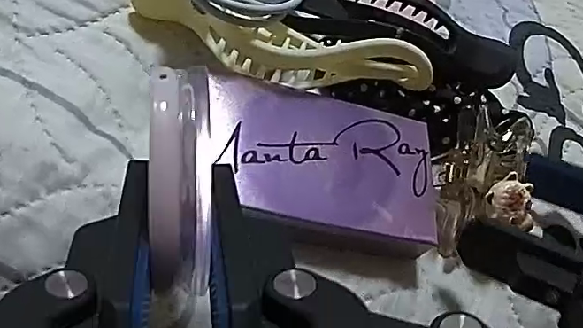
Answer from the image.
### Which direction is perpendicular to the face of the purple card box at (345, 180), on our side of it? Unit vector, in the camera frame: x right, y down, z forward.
(0.31, -0.27, -0.91)

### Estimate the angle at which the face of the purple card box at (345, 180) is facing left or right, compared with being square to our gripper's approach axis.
right by 9°

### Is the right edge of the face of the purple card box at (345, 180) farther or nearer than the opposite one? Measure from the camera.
farther

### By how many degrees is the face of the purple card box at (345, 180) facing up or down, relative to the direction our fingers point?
up by 44°

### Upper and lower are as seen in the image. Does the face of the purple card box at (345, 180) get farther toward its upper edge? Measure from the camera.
yes

